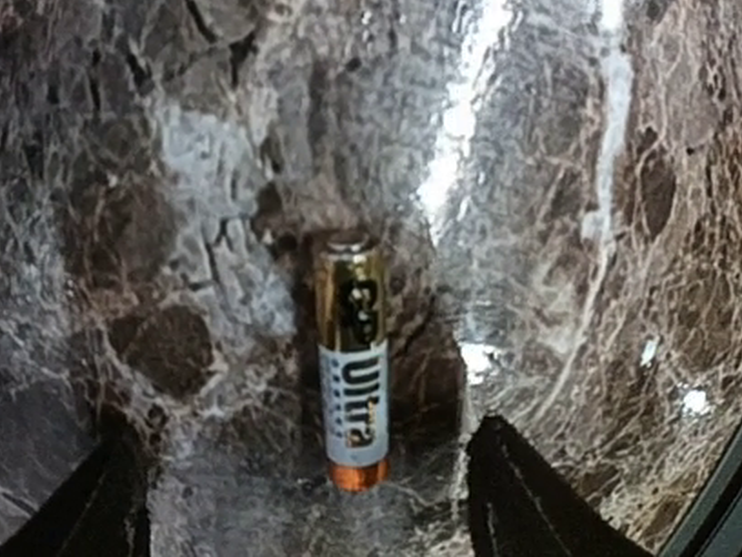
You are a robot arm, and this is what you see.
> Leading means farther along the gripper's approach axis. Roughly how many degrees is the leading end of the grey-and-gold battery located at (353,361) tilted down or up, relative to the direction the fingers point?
Up by 75 degrees.
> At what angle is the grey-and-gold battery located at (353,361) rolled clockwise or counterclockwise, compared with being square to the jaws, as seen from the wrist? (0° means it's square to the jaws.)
Counterclockwise by 3 degrees.
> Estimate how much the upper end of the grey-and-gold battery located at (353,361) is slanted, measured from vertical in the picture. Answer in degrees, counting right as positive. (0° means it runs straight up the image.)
-3
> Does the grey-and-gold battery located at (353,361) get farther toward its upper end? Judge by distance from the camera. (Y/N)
N
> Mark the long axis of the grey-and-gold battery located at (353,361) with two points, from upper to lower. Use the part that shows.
(345,232) and (359,490)
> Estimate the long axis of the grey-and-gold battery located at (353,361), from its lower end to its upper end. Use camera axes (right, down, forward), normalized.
(-0.05, -0.92, -0.40)
